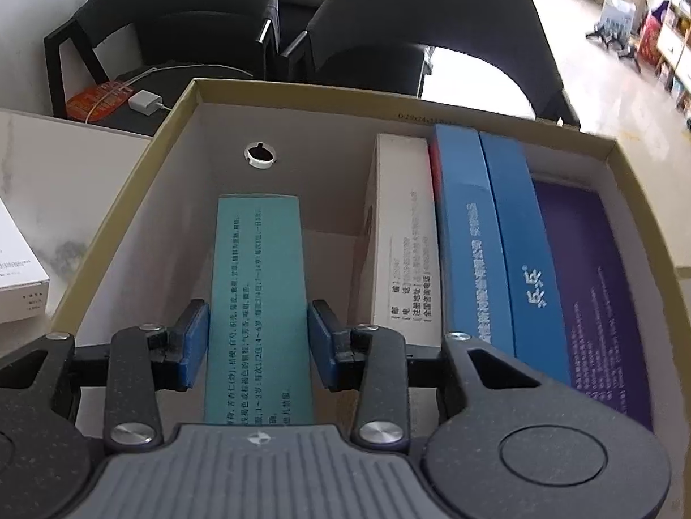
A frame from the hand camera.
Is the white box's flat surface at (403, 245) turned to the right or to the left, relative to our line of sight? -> right
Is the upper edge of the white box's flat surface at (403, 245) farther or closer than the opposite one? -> farther
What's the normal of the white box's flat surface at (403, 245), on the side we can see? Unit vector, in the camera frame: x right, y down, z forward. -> [0.09, -0.55, -0.83]
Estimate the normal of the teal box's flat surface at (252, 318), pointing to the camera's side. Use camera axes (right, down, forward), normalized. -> [0.16, -0.46, -0.87]
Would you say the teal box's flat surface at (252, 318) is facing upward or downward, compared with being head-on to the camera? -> up
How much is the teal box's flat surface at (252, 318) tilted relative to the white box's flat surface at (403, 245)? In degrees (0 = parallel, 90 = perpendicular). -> 7°
